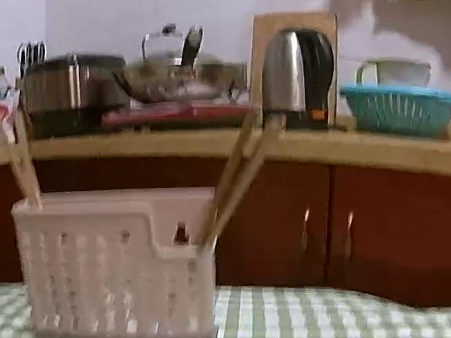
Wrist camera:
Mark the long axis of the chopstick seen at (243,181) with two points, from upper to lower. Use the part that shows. (280,116) and (206,246)
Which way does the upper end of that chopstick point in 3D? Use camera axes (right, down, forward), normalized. x=0.42, y=-0.79, z=-0.45
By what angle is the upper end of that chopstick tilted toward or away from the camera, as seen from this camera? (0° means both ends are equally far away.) Toward by 28 degrees
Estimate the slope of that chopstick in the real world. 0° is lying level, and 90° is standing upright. 56 degrees
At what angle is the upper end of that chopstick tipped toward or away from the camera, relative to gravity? Toward by 23 degrees
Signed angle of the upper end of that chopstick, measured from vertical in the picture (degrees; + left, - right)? -30
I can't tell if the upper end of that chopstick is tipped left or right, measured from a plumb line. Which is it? Right
